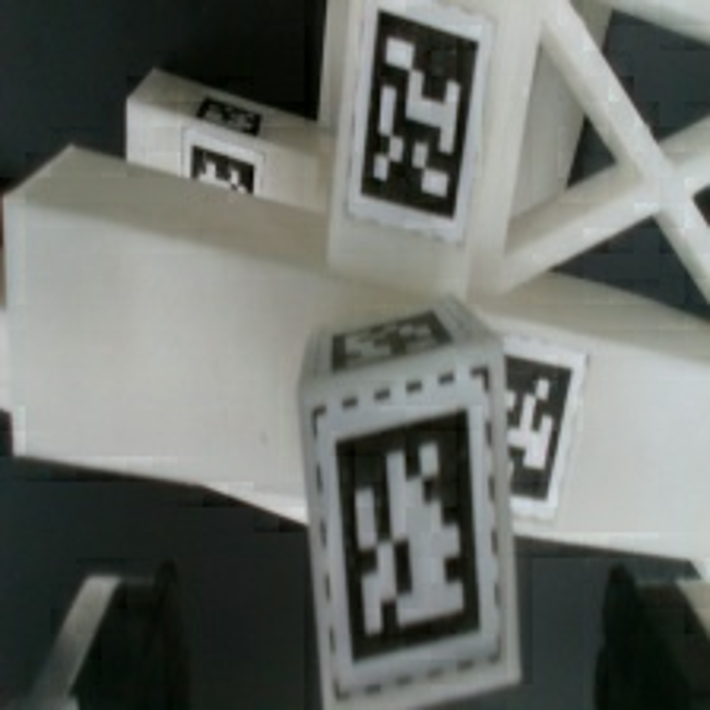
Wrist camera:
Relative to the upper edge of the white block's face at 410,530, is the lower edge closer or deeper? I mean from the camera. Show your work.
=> Normal (right, down, forward): x=0.03, y=0.15, z=-0.99
Result: Deeper
